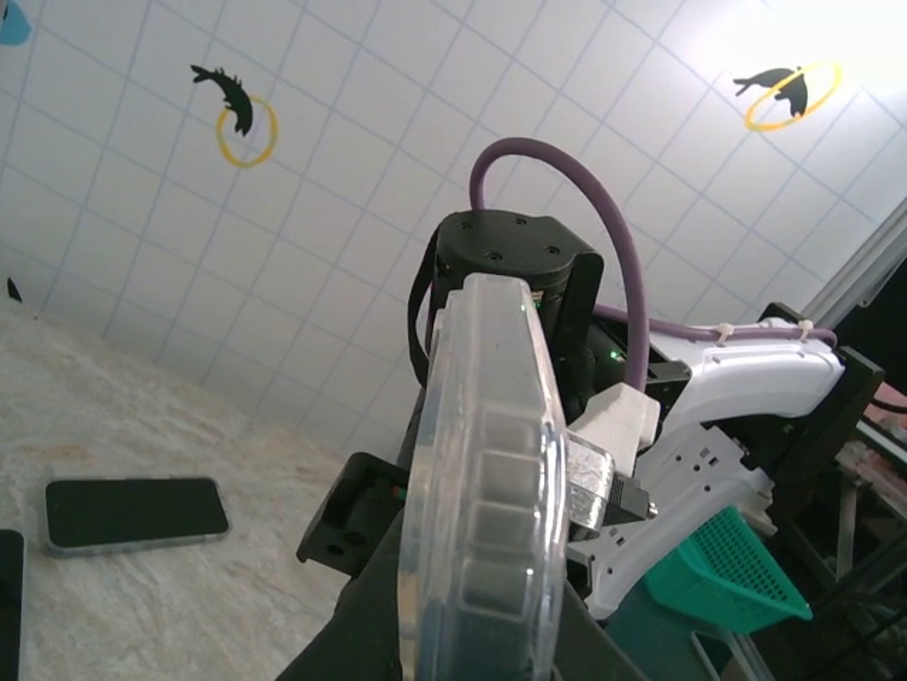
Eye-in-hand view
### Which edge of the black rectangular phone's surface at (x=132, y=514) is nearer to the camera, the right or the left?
left

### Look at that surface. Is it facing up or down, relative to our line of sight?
up

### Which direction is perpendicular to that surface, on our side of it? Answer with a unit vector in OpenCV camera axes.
(0.54, -0.78, -0.33)

